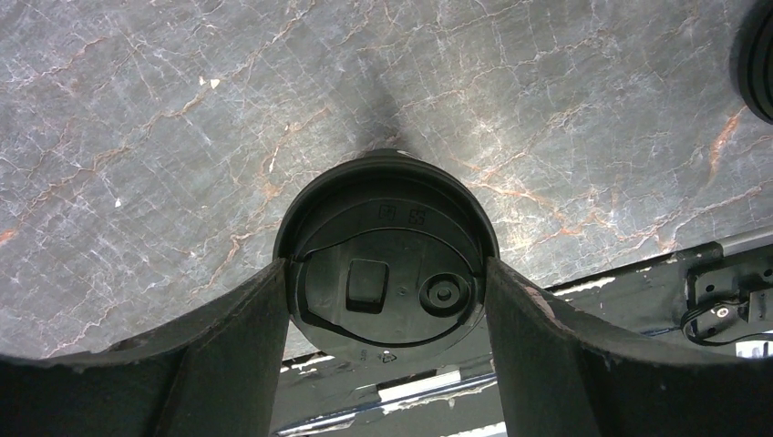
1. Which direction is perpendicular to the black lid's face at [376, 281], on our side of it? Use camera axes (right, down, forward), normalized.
[0.02, 0.35, -0.94]
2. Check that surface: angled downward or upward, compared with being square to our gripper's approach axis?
upward
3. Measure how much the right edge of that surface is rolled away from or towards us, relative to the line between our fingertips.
2 deg away from us
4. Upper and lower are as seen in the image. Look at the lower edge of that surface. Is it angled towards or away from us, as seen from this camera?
away from us
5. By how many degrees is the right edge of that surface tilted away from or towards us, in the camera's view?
0 deg
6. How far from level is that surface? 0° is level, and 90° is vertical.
2 deg
